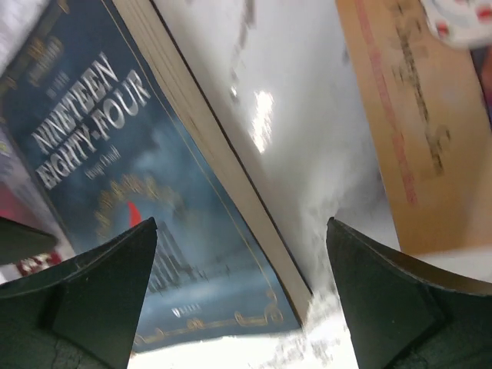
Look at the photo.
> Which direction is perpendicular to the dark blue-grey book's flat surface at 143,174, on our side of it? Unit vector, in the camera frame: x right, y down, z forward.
[-0.45, 0.31, -0.84]
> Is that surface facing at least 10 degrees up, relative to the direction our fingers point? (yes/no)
Yes
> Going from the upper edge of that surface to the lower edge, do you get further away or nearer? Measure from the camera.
Further away
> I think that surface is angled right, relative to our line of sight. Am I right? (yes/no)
No
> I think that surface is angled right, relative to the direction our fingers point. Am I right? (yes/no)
No
